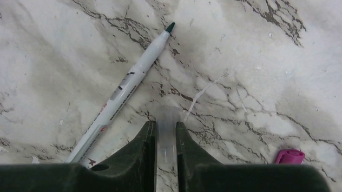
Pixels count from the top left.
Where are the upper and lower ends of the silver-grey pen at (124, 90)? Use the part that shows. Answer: (174, 22) and (70, 164)
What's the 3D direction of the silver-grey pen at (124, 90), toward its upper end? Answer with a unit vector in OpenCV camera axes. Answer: [0.61, -0.76, -0.22]
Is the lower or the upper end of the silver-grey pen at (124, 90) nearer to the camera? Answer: upper
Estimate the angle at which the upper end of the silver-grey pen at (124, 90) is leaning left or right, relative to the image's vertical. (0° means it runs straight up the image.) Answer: 36° right
